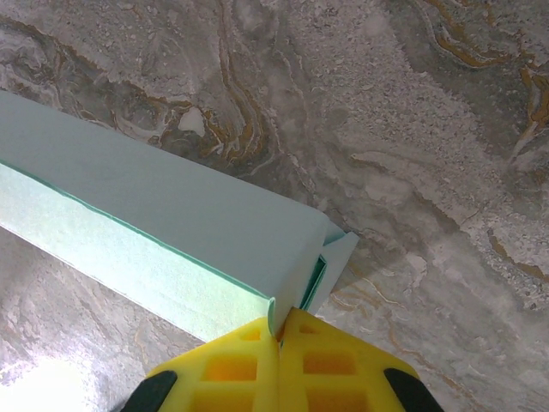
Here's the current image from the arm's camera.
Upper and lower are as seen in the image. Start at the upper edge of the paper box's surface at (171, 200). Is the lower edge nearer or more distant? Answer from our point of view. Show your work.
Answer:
Normal (right, down, forward): (0.05, -0.73, -0.68)
Result: Nearer
